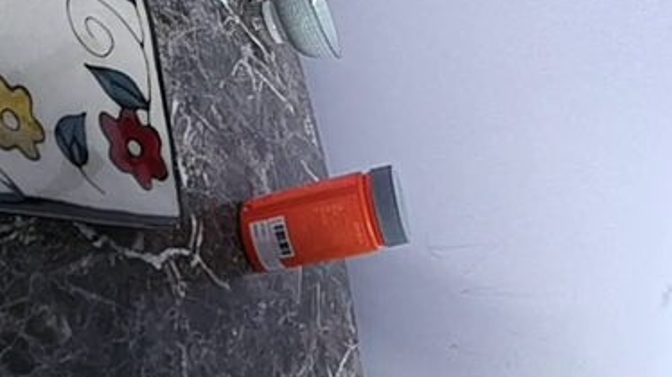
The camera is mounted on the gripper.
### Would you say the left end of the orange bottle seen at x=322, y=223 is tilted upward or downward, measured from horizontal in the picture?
downward

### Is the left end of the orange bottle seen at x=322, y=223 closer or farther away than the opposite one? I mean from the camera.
farther away

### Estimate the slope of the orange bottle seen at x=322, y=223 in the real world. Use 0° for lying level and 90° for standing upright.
88°

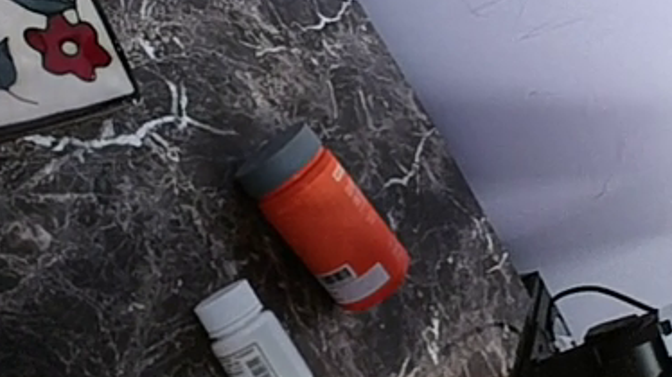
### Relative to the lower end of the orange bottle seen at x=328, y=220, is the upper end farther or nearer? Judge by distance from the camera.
nearer

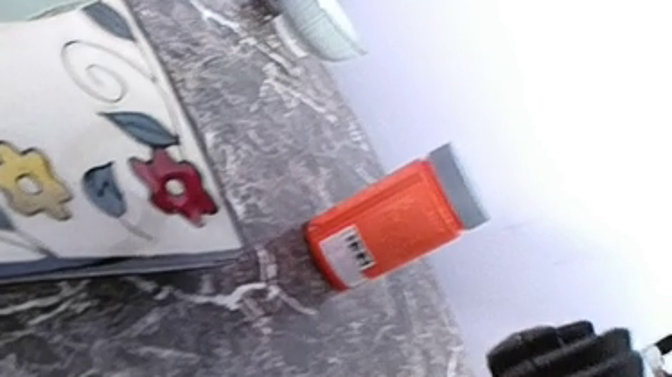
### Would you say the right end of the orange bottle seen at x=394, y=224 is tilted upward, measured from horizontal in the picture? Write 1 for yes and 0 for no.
1

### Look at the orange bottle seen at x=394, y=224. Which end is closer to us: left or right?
the right end

